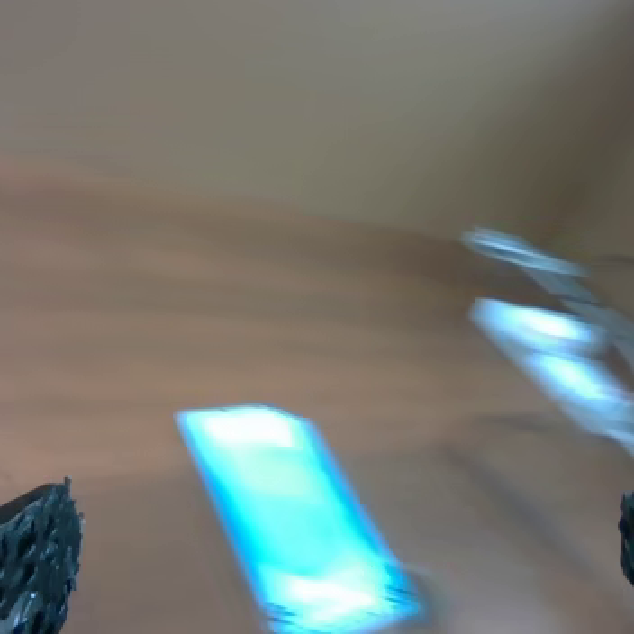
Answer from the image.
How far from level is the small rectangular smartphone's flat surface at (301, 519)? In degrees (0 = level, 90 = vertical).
0 deg
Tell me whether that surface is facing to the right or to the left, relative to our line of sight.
Right
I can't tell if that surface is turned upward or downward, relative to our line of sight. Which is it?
Up
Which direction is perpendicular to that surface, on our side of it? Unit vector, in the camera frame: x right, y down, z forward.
x=0.36, y=-0.80, z=-0.48
